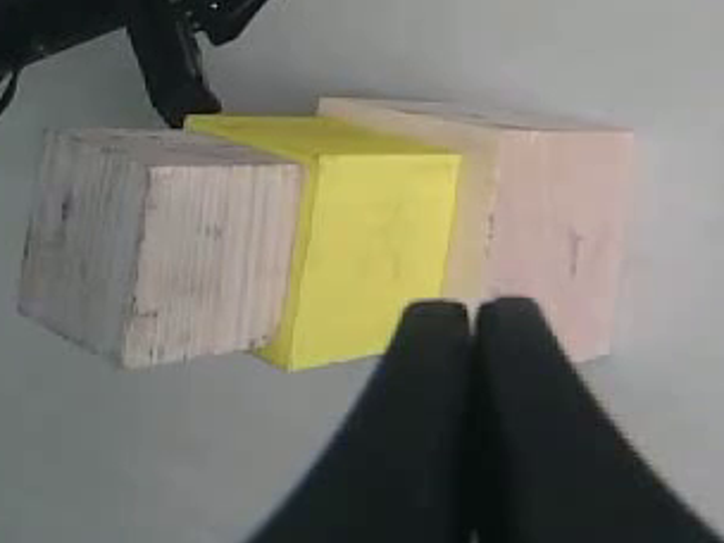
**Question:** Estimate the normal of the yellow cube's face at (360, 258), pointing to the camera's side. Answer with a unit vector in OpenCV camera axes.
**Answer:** [0.71, 0.14, -0.69]

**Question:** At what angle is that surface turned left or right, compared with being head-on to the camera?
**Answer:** Right by 46°

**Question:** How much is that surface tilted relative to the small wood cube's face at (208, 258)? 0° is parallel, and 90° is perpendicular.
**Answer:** 1°

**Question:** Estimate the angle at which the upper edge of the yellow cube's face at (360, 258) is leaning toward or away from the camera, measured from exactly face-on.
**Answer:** Toward by 11°

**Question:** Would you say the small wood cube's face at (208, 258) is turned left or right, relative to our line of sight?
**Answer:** Right

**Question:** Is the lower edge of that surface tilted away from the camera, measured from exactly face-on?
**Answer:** Yes

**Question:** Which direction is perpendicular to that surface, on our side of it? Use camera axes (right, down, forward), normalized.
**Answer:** [0.69, 0.15, -0.70]

